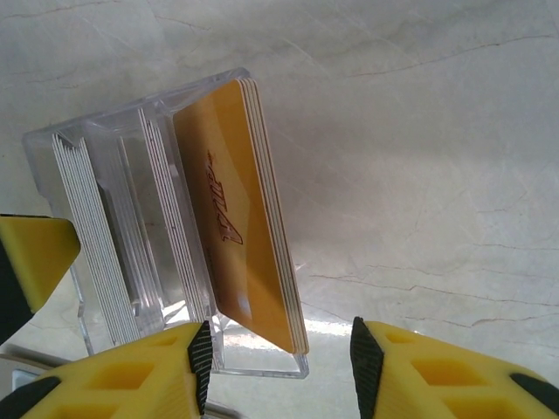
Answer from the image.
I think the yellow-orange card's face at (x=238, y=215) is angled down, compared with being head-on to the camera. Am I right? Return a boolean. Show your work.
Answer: Normal (right, down, forward): x=-0.74, y=0.26, z=-0.63
Result: true
